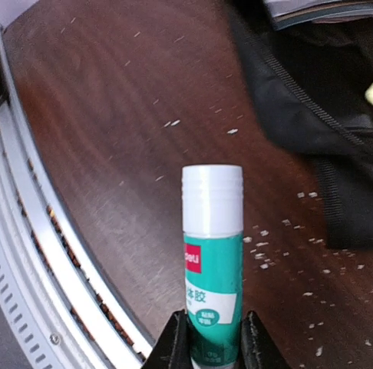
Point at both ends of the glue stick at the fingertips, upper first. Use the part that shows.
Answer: <212, 165> and <215, 368>
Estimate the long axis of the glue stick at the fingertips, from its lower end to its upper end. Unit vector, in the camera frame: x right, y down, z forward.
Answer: (-0.01, -1.00, 0.01)
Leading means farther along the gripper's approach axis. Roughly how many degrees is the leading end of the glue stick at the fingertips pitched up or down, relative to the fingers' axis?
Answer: up by 66 degrees
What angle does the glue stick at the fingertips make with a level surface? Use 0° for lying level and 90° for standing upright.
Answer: 17 degrees
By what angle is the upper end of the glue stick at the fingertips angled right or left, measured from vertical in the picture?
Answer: left by 1 degree
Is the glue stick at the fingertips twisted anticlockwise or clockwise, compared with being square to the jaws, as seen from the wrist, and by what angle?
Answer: 0 degrees
